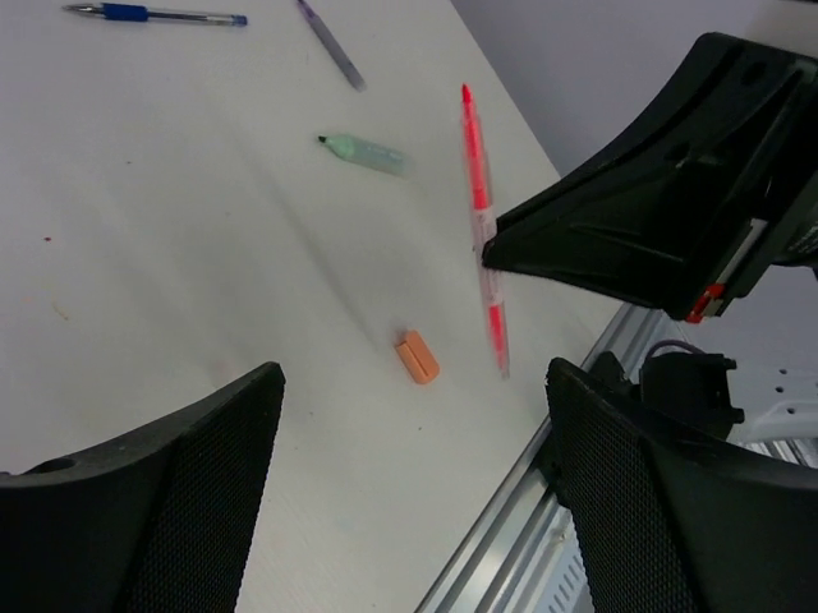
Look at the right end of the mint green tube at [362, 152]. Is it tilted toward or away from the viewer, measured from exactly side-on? Away.
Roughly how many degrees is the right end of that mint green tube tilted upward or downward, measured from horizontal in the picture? Down by 18 degrees.
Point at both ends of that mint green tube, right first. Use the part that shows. [405, 166] and [318, 138]
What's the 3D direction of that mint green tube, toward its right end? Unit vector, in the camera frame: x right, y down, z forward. x=0.81, y=0.11, z=0.57
